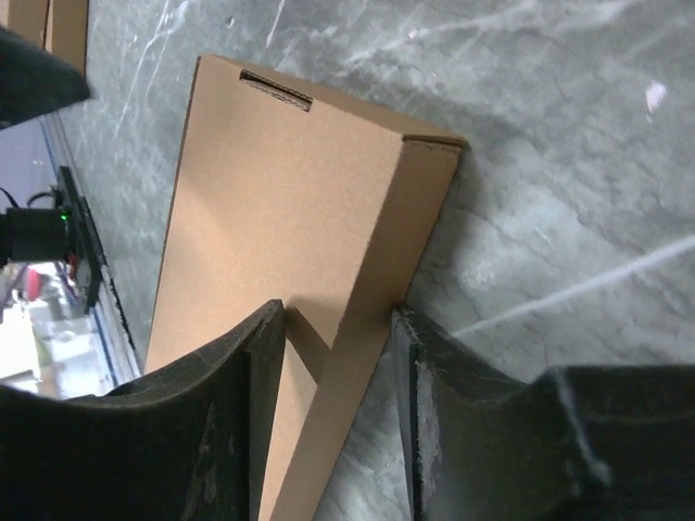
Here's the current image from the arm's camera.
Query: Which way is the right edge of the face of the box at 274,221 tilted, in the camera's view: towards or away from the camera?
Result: Towards.
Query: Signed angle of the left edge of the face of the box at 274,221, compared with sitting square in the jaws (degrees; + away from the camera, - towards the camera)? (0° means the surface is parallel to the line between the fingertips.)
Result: 44
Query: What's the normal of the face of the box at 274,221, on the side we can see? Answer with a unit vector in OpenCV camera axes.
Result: (-0.71, 0.05, -0.70)
